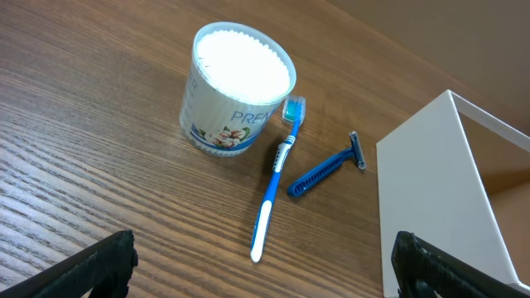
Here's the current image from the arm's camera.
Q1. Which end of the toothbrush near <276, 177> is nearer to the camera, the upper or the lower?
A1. Lower

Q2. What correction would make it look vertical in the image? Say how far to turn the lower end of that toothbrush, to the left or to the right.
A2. Turn it 17 degrees right

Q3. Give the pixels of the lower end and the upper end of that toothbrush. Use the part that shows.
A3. <250, 261> and <300, 96>

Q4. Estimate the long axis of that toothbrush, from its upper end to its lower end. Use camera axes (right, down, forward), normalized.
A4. [-0.27, 0.73, -0.63]

